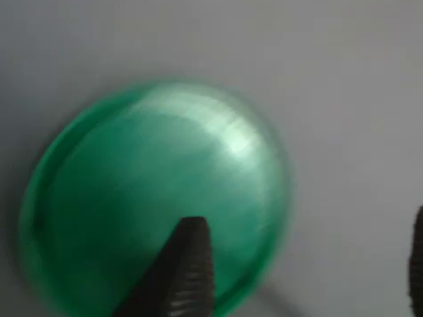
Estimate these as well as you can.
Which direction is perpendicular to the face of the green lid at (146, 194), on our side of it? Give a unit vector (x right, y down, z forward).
[0.24, 0.19, -0.95]
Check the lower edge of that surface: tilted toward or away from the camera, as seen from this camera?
Away.
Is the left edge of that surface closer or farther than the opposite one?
Closer.
